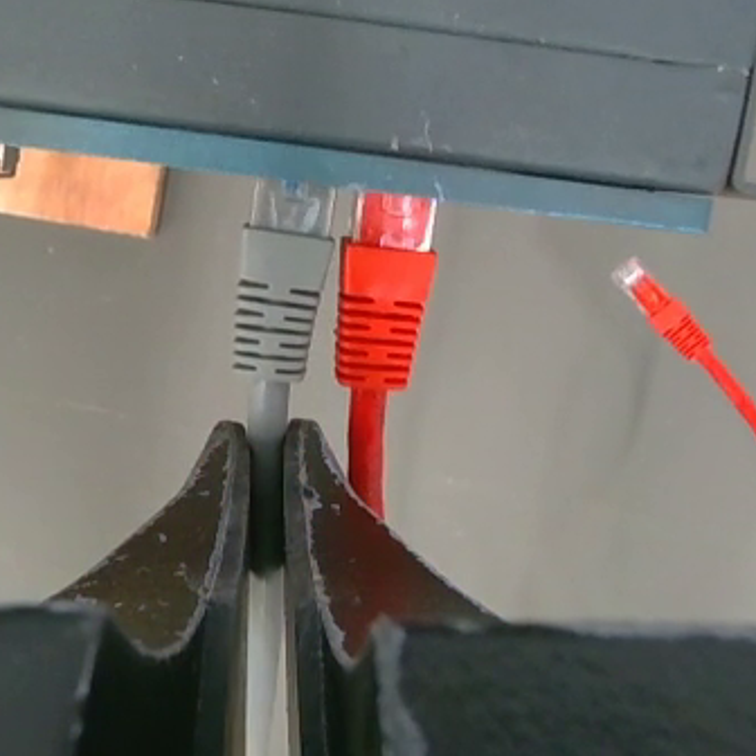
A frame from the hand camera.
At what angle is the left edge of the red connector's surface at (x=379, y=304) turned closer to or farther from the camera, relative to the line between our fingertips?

closer to the camera by 3 deg

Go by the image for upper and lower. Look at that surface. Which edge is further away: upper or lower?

the lower edge

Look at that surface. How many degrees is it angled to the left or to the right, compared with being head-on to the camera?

to the right by 9 deg

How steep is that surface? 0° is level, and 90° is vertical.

12 deg

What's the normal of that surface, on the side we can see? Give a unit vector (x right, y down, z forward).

(0.15, 0.38, -0.91)

